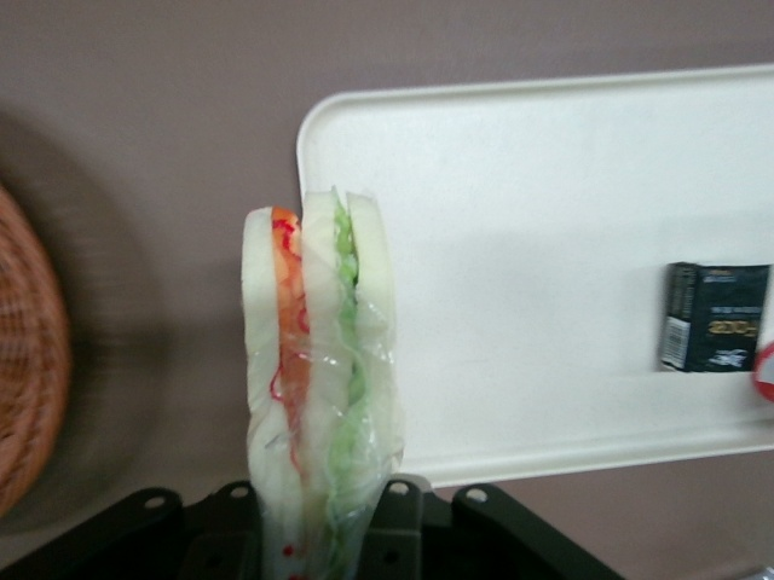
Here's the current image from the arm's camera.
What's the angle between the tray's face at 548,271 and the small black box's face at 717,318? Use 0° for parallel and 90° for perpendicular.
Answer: 5°
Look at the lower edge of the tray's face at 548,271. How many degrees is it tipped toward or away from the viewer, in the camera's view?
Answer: 7° away
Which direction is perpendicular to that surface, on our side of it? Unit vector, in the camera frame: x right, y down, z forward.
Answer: x=0.06, y=0.15, z=-0.99
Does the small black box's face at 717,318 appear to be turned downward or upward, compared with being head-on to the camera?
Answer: Down
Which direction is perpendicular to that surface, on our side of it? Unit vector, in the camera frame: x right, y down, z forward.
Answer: x=-0.03, y=0.17, z=-0.99
